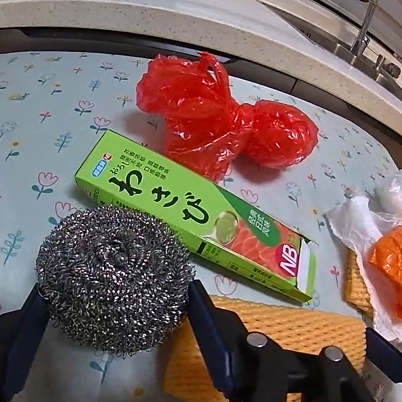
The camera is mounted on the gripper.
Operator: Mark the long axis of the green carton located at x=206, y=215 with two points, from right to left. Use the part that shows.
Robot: x=319, y=284 and x=87, y=151
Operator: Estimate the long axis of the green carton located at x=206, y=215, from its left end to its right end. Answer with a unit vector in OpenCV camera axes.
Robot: (0.87, 0.48, 0.04)
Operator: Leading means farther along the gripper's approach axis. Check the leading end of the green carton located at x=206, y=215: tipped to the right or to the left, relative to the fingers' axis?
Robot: left
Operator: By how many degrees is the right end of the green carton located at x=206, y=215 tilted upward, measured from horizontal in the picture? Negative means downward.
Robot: -30
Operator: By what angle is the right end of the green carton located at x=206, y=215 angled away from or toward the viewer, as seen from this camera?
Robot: away by 6 degrees
